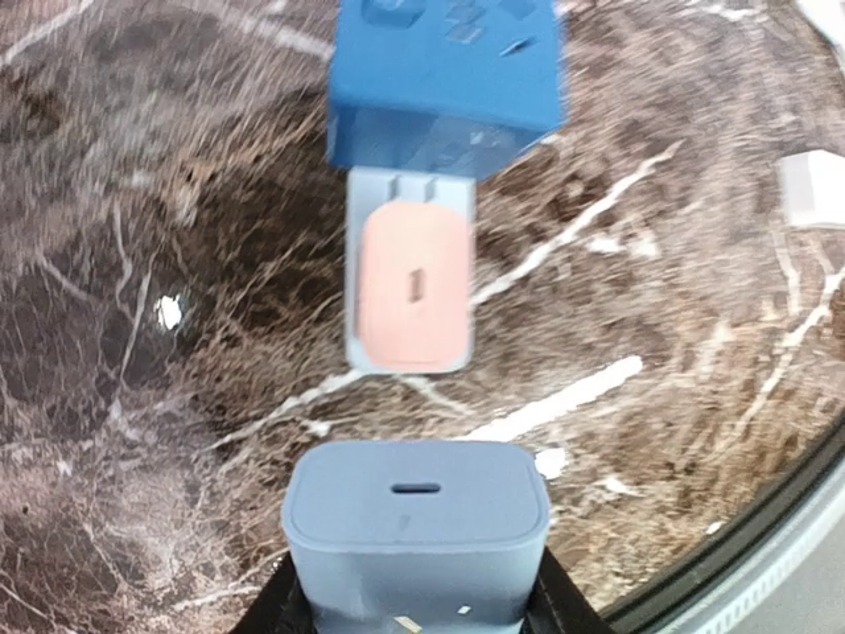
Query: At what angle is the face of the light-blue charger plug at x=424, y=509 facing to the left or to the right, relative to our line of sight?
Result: 0°
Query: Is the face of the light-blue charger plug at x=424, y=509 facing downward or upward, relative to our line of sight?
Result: up
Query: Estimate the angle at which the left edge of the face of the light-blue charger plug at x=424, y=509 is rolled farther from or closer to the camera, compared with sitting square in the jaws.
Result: 0°
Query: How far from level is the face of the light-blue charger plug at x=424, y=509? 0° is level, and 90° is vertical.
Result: 71°
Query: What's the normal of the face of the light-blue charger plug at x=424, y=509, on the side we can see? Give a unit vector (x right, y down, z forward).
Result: (-0.01, -0.93, -0.36)
